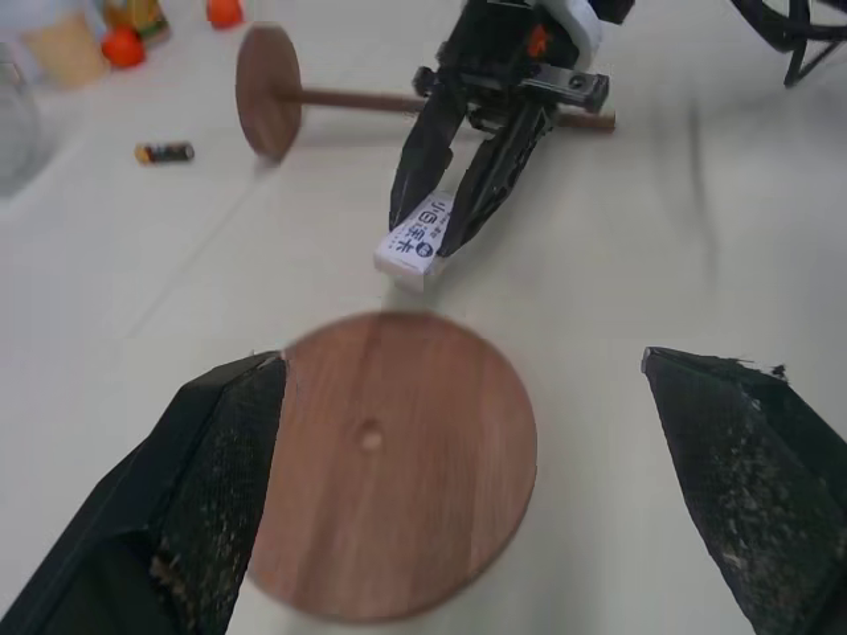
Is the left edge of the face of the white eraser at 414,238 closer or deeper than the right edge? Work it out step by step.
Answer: Normal (right, down, forward): x=-0.12, y=-0.34, z=-0.93
Result: Deeper
